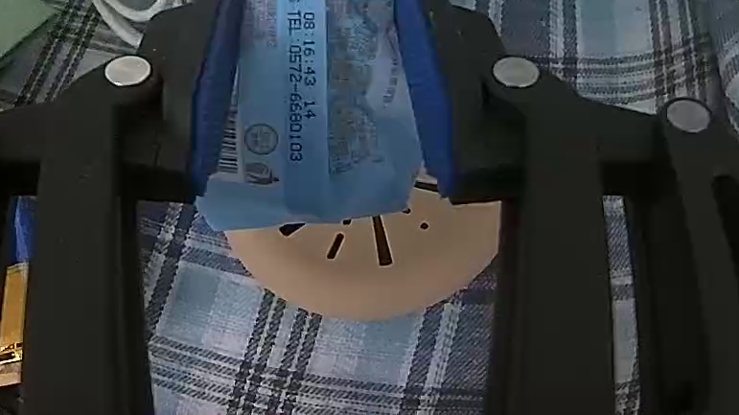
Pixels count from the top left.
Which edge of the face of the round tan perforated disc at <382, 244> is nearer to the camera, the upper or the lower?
the lower edge

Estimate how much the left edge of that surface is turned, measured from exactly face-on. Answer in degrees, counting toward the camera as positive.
-3

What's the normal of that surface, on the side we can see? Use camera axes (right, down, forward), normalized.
x=-0.07, y=-0.21, z=-0.97

